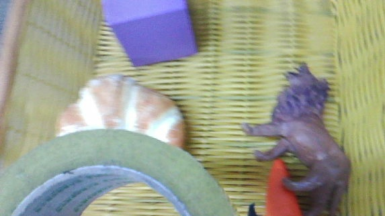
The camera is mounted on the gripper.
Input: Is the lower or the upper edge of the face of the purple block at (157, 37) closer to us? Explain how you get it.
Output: Normal (right, down, forward): (0.21, 0.88, -0.42)
Result: Upper
